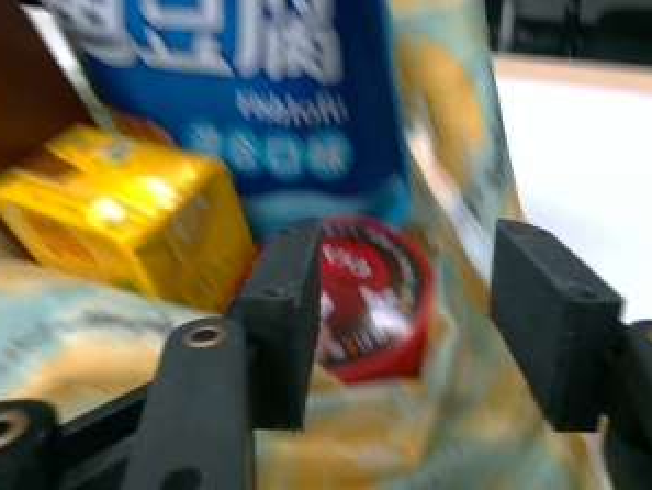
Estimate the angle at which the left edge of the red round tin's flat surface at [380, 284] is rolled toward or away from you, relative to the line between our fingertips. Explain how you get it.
Normal (right, down, forward): [-0.01, -0.70, -0.71]
Line between the fingertips: [1.00, 0.01, -0.08]
Result: Toward by 2°.
